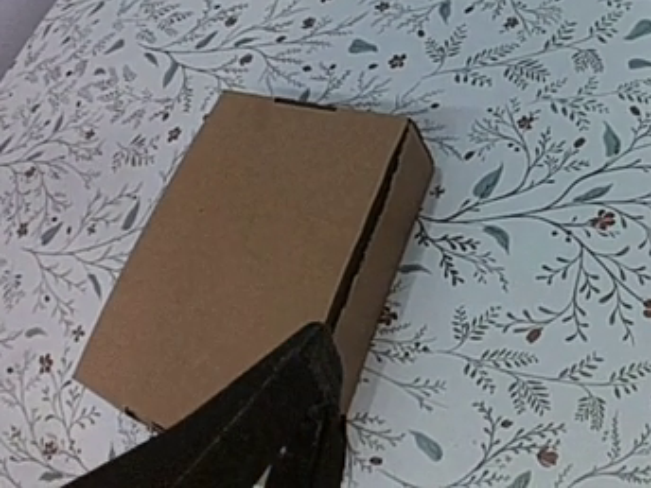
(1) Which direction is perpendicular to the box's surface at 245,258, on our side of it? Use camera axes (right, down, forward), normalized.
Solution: (-0.42, -0.44, -0.79)
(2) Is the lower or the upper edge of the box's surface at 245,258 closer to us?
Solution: lower
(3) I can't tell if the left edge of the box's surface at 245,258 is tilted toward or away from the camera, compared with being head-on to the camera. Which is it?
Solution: away
